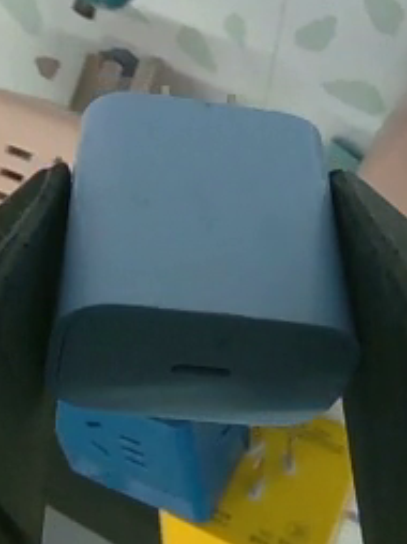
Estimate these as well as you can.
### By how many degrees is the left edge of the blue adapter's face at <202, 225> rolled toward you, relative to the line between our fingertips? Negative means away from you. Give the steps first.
Normal (right, down, forward): (0.19, -0.59, -0.78)
Line between the fingertips: (1.00, 0.00, -0.01)
Result: 11

